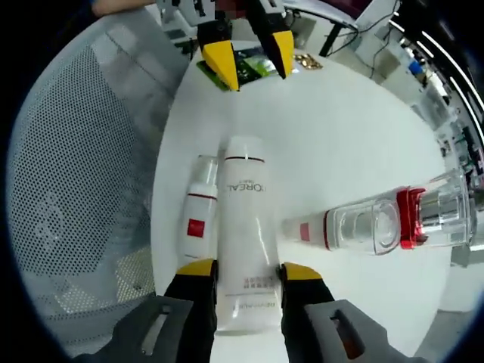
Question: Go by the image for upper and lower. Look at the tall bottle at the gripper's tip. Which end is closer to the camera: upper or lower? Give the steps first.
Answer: Ends: lower (250, 334); upper (246, 136)
Axis, upper to lower (right, down, forward): x=-0.01, y=0.85, z=-0.53
Result: the lower end

